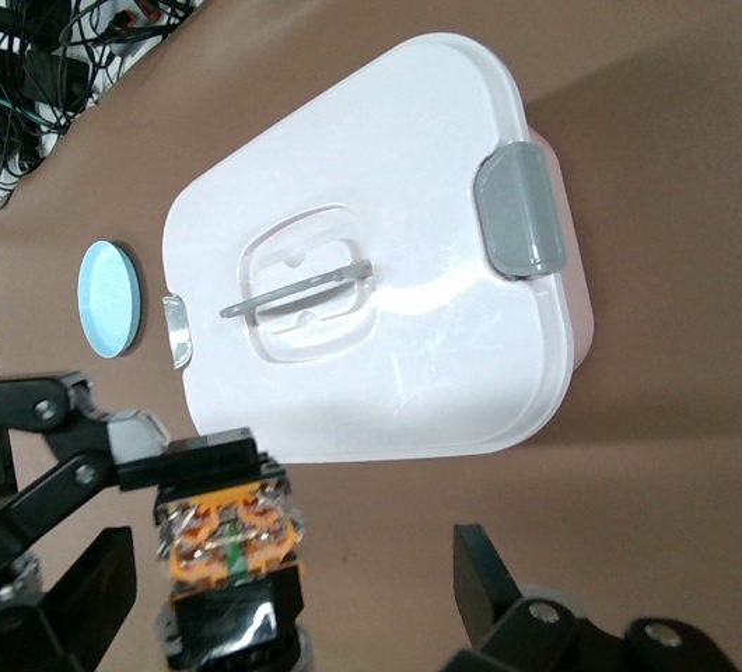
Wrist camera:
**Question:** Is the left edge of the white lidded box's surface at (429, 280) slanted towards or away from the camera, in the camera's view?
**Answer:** Away from the camera.

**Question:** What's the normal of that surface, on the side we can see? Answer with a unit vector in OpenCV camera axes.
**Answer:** [-0.61, 0.06, -0.79]

